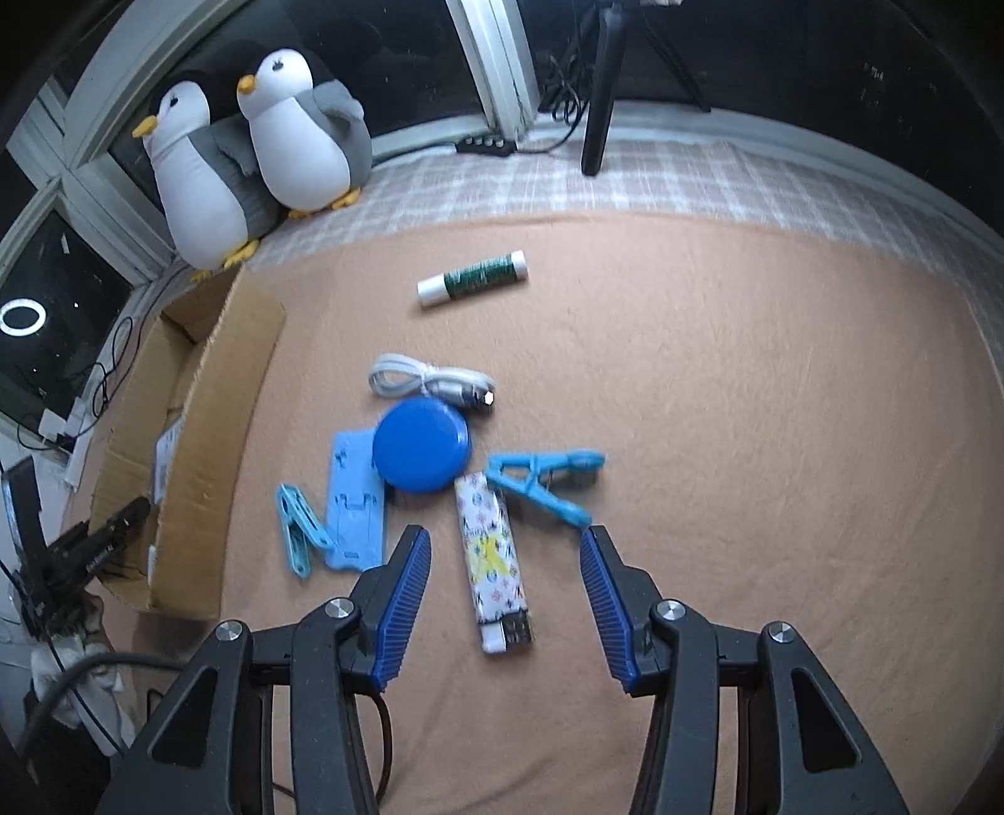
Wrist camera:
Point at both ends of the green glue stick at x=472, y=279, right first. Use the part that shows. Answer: x=526, y=263 and x=418, y=297
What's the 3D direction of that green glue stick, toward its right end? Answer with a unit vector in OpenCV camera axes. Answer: x=0.96, y=-0.26, z=-0.11
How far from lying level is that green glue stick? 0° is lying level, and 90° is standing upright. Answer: 0°
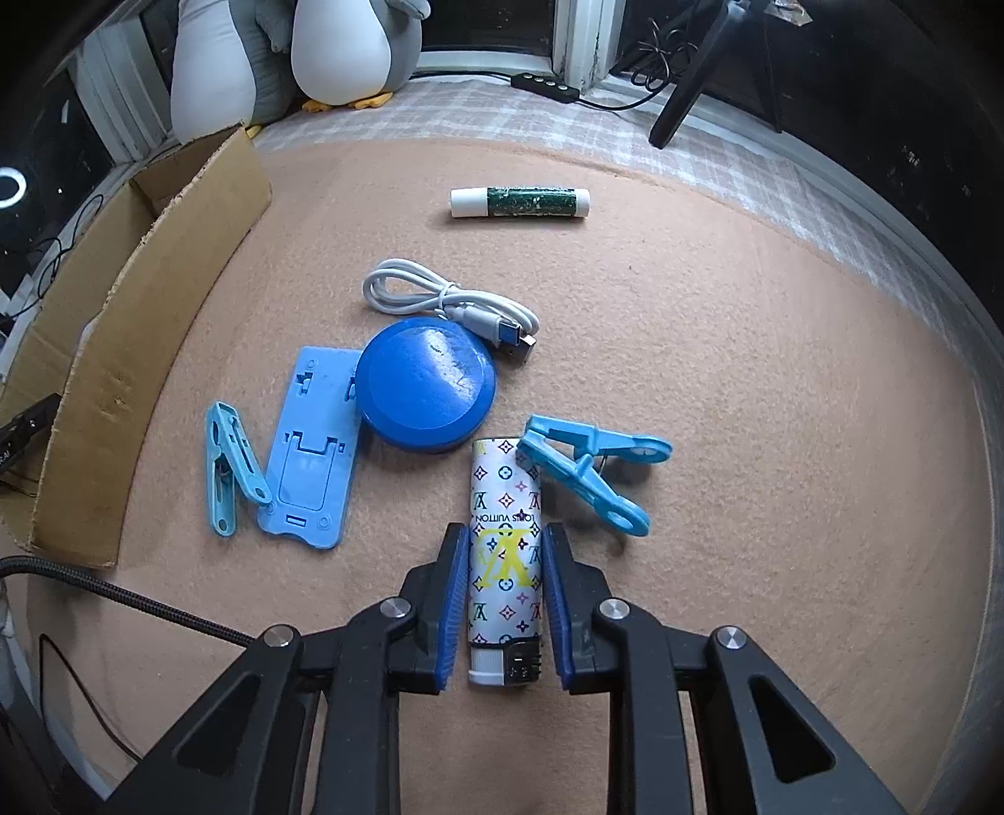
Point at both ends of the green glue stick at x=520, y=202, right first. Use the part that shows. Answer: x=589, y=203 and x=450, y=205
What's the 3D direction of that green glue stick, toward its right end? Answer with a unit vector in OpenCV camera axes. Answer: x=1.00, y=-0.05, z=0.01
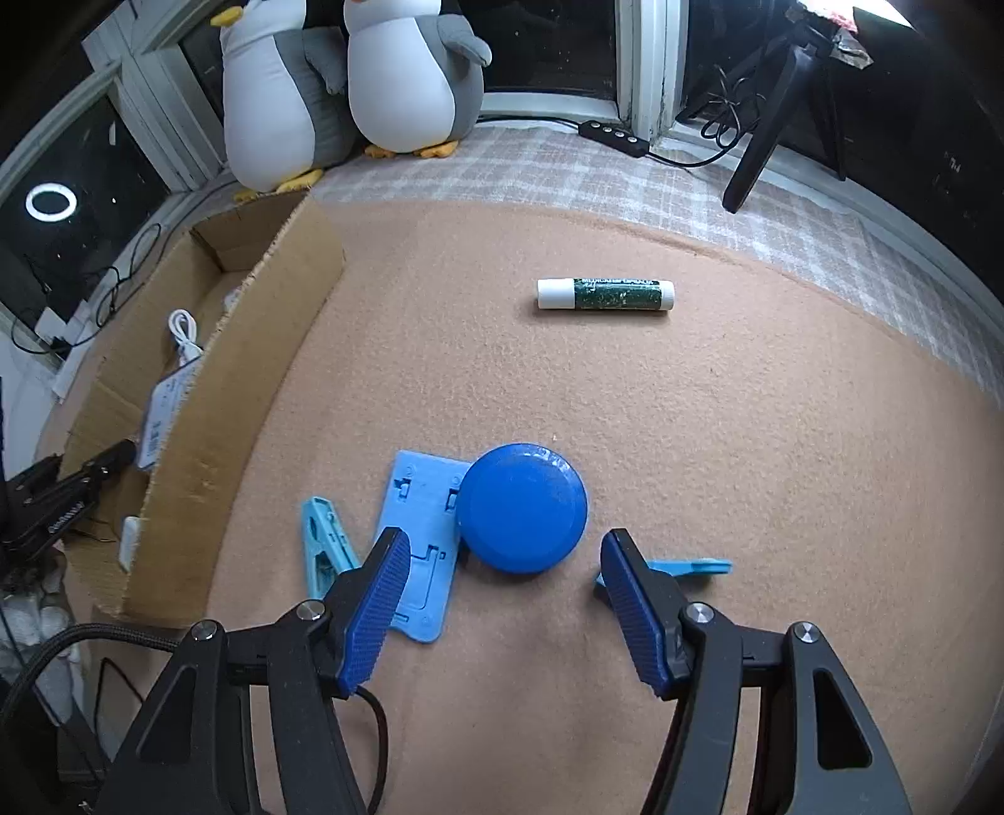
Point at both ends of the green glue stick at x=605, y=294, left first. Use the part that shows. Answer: x=537, y=294 and x=674, y=297
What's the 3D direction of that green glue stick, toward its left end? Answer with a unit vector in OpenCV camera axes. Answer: x=-0.99, y=0.00, z=0.14
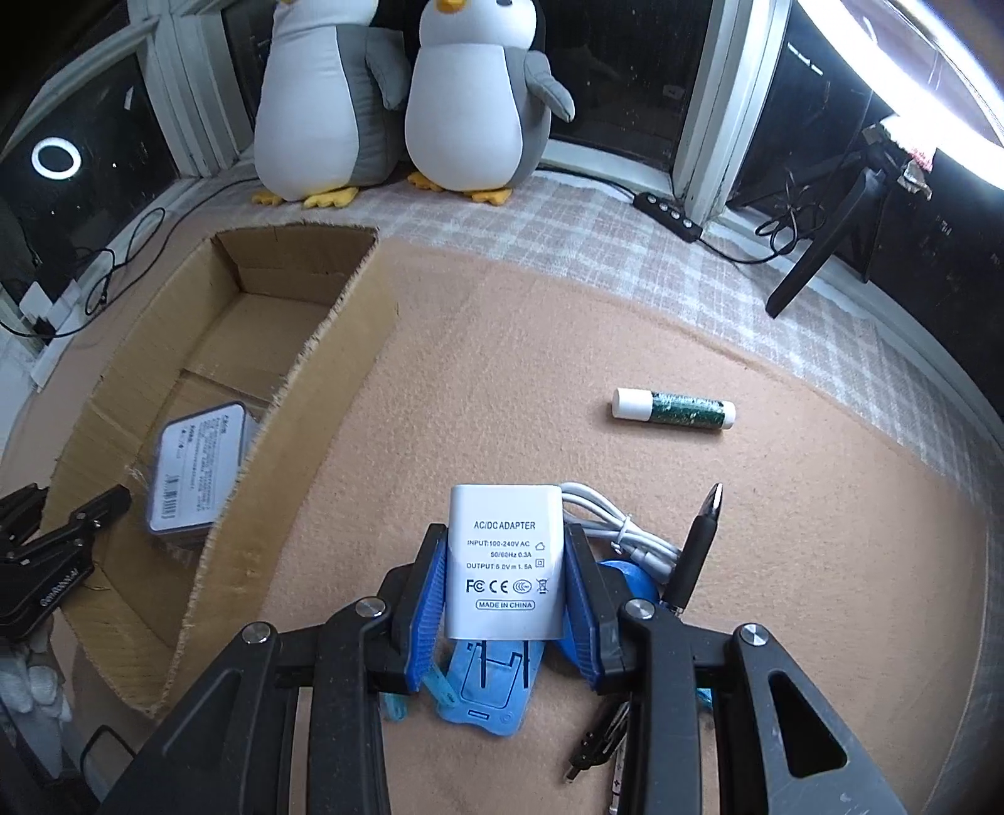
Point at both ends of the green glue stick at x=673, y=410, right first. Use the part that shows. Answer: x=735, y=418 and x=611, y=403
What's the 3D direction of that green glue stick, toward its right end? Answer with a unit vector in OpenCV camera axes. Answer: x=0.99, y=0.09, z=-0.05
